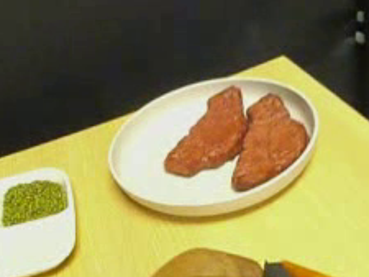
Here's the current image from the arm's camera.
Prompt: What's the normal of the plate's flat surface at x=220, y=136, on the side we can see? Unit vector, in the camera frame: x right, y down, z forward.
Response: [-0.36, -0.71, -0.61]

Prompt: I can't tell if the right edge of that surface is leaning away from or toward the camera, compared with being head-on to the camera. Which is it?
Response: toward

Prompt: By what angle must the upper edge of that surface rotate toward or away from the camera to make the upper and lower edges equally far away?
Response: turn it 48° toward the camera

